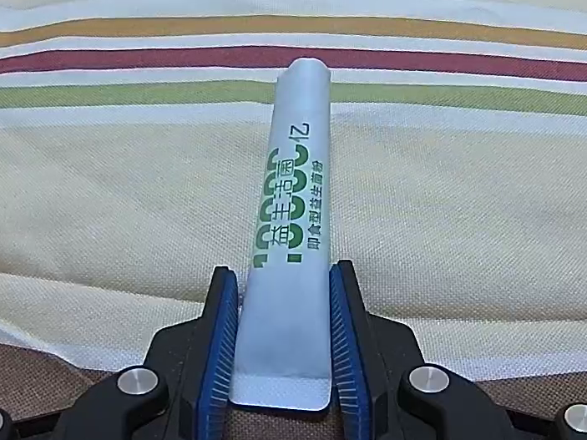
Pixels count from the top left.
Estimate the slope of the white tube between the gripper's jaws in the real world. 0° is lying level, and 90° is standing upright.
4°

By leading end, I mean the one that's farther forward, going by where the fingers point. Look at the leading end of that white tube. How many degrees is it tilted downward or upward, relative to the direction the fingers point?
39° up

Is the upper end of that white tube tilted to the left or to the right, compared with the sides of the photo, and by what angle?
4° right

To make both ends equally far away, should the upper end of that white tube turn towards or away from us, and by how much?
turn it 30° towards us

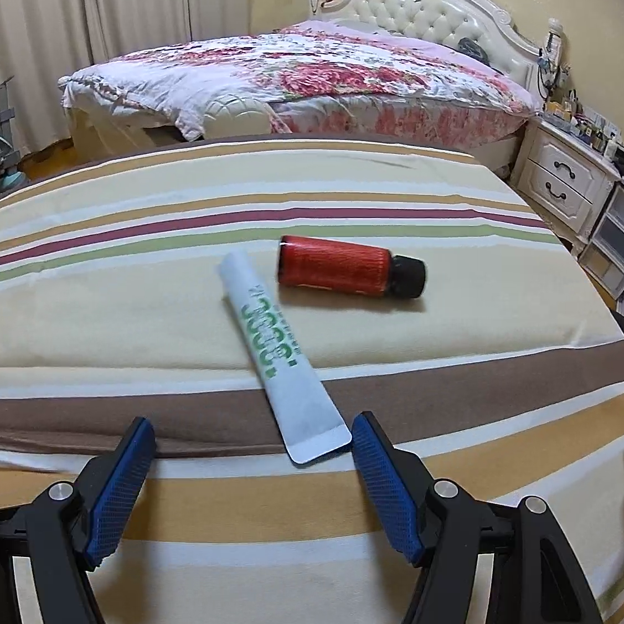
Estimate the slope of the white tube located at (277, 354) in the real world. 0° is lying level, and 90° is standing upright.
6°

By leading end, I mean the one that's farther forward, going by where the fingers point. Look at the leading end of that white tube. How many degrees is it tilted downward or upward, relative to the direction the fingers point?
44° up

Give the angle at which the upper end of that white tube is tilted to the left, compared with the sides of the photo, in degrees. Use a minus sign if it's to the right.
26

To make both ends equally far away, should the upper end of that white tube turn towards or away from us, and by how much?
turn it 27° towards us

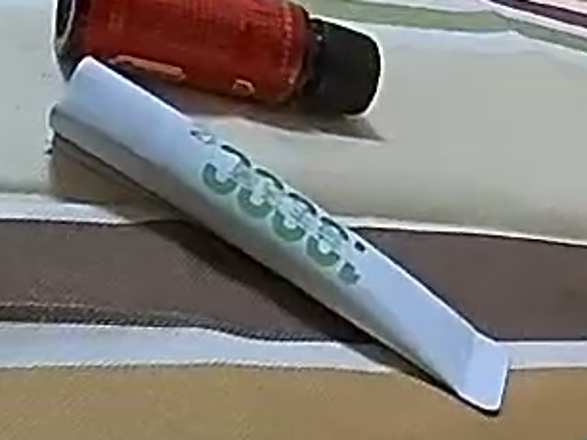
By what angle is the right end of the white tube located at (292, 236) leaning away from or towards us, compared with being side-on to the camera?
2° away

